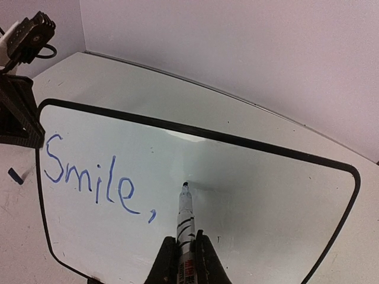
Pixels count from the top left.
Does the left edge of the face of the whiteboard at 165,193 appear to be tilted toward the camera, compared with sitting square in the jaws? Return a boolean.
false
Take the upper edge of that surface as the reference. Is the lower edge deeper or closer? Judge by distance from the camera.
deeper
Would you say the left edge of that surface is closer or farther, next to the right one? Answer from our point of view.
farther
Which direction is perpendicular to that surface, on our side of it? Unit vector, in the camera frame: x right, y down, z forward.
[-0.14, 0.18, -0.97]
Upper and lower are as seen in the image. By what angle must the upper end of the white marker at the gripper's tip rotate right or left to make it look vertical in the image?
turn it right by 1°
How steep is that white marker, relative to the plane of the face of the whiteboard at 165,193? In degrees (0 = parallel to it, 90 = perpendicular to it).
80°
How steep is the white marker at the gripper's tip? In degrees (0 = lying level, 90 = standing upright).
36°
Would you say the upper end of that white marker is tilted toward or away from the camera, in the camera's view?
away from the camera
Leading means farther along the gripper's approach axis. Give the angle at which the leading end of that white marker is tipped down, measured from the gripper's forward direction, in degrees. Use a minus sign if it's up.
15
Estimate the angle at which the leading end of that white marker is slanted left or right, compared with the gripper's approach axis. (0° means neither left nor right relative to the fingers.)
0°
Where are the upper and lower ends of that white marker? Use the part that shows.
185,182 and 186,283
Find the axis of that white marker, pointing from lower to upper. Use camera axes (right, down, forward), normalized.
[-0.03, -0.19, 0.98]
